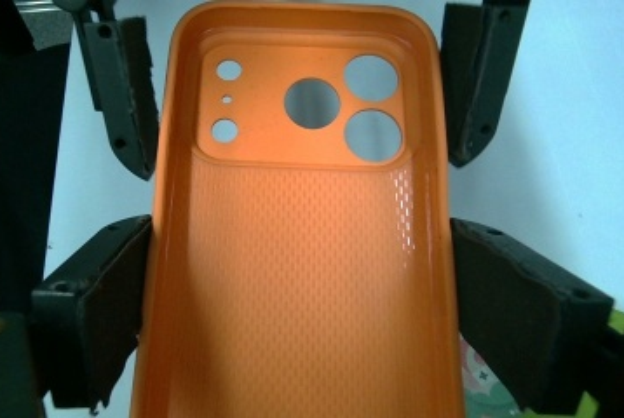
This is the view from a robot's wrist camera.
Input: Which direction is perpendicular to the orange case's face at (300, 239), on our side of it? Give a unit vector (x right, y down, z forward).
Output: [0.11, -0.22, -0.97]
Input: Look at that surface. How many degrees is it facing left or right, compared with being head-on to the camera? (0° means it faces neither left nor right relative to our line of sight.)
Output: 5° right
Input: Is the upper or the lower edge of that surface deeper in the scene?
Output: upper
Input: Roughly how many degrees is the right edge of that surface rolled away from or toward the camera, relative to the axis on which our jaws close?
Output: 2° toward
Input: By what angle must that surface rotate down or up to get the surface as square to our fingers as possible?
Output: turn it 31° down
